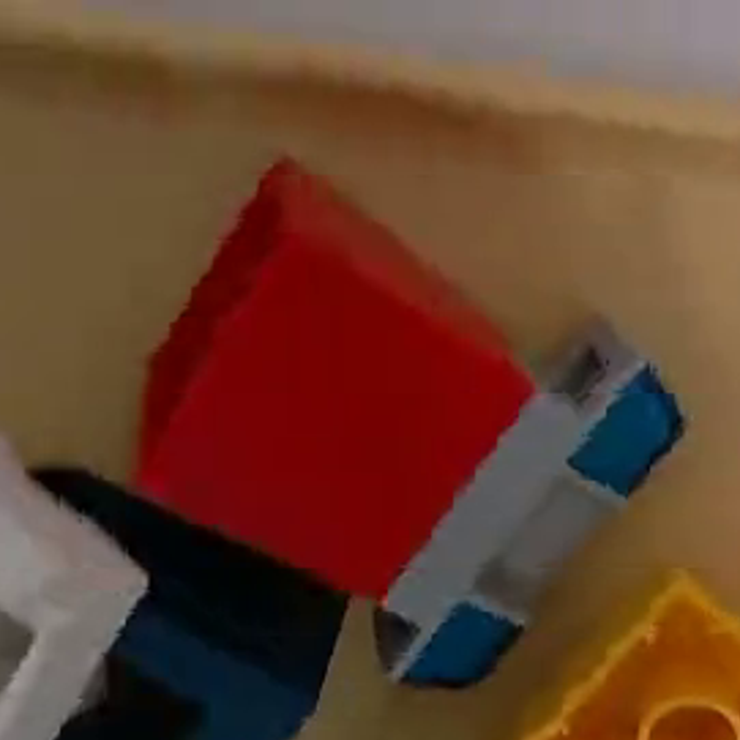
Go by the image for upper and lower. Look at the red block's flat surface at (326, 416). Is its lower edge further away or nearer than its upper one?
Further away
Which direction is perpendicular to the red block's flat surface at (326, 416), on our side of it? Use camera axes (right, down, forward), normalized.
[0.04, 0.27, -0.96]
